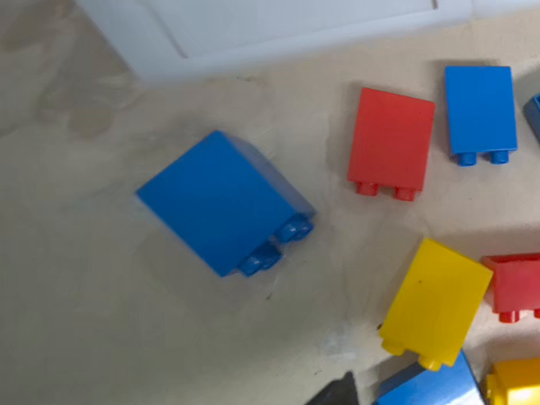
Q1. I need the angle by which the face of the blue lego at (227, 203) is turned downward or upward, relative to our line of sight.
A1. up by 2 degrees

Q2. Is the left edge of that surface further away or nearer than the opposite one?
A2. further away

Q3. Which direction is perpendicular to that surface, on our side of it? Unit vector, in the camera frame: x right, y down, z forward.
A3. [-0.31, -0.03, -0.95]

